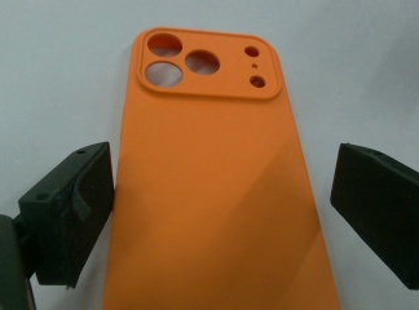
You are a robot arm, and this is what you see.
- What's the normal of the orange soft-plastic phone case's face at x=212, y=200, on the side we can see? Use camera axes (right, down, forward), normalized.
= x=0.16, y=-0.46, z=-0.87
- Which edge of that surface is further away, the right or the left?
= right
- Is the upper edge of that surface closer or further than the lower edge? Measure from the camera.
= further
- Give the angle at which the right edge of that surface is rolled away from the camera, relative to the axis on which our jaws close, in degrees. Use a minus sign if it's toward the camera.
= 6
